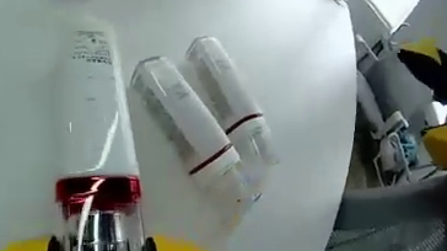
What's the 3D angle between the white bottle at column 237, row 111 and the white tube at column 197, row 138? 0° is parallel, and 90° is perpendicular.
12°
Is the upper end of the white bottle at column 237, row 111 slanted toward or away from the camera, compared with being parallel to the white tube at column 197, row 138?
away from the camera
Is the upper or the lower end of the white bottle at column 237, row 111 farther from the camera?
the upper end
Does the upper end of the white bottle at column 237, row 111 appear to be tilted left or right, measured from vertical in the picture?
left
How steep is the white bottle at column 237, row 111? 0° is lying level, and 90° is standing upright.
2°
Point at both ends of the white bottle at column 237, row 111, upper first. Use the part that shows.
column 194, row 40 and column 271, row 187
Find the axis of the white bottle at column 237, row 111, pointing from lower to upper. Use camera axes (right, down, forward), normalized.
x=-0.45, y=-0.87, z=0.18
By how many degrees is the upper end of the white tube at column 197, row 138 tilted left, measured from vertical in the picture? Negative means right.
34
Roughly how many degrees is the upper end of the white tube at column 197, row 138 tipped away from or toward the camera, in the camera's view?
3° away from the camera
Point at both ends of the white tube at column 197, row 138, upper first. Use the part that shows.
column 141, row 61 and column 247, row 217
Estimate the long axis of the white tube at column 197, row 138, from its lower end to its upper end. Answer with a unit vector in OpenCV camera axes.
x=-0.59, y=-0.81, z=0.03
